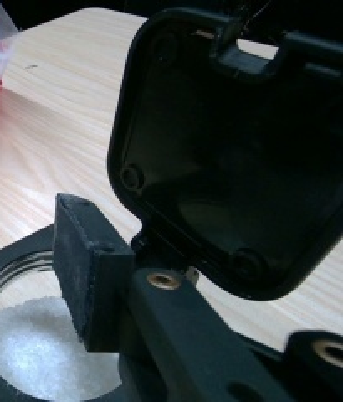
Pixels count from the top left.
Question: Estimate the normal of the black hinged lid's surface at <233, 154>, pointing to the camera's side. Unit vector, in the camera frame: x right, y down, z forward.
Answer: [-0.68, 0.31, -0.67]

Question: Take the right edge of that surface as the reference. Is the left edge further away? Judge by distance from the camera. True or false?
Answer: True

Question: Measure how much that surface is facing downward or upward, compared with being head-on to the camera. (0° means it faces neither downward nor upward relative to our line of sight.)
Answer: Down by 18 deg

